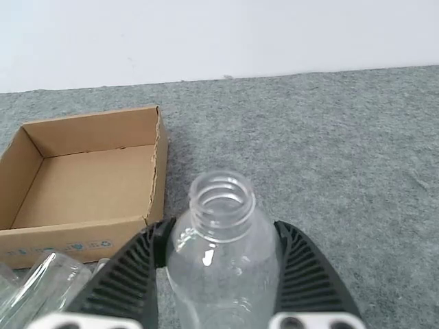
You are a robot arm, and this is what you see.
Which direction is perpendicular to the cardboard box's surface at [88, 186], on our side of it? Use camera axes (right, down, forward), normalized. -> (-0.11, -0.69, -0.71)
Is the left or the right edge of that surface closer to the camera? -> right
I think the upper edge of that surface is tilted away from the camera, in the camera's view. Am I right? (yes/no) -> yes
